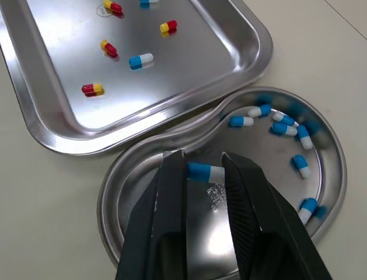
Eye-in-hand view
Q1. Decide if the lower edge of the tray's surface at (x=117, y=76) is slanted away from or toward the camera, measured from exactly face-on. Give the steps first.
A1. Normal (right, down, forward): [0.06, -0.38, -0.92]
Result: Toward

